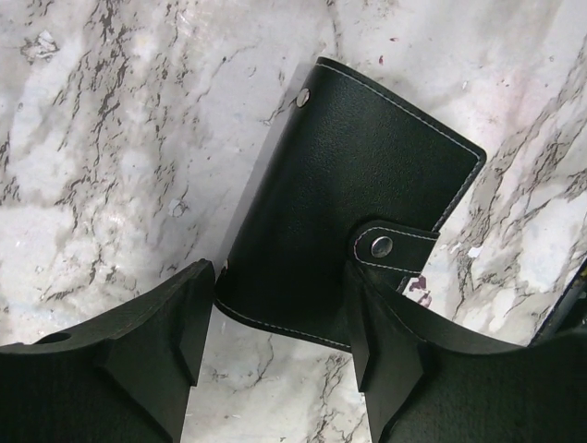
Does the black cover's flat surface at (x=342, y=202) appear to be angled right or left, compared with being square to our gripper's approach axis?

Right

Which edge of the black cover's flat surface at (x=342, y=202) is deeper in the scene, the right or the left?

Right

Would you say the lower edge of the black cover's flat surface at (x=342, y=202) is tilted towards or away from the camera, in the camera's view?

Away

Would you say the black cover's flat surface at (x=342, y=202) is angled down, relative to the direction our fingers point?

No

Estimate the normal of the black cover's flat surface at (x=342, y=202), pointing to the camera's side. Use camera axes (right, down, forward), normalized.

(0.19, 0.29, -0.94)

